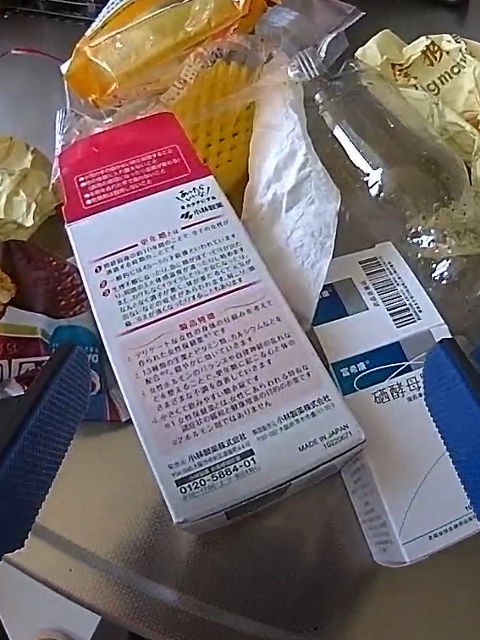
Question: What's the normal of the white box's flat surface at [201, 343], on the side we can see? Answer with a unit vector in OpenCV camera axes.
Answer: [0.00, -0.43, -0.90]

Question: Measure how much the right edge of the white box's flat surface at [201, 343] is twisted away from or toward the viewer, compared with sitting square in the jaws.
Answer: 1° away

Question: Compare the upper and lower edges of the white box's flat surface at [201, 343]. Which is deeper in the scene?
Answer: upper

